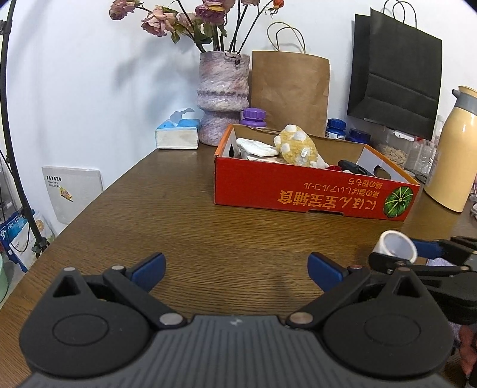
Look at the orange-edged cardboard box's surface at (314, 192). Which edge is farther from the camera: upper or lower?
lower
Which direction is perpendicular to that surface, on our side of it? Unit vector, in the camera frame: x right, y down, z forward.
[-0.06, 0.52, -0.85]
